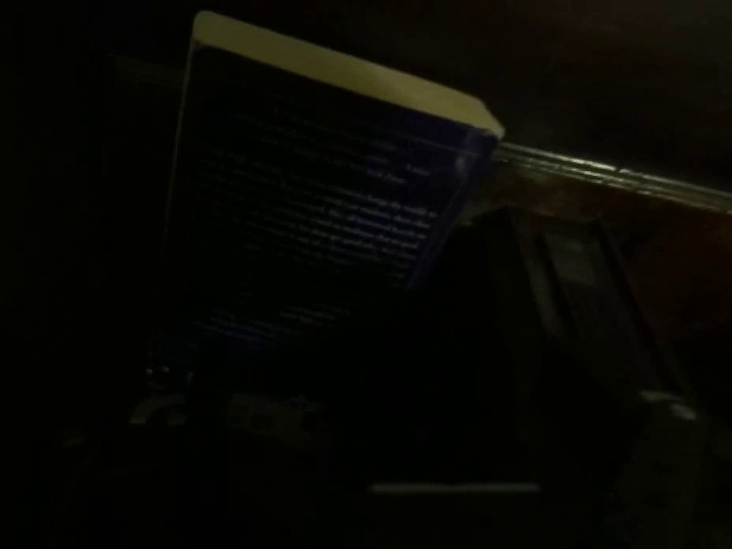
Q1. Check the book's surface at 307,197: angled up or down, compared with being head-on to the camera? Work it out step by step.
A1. Normal (right, down, forward): (-0.02, 0.62, -0.78)
Result: down

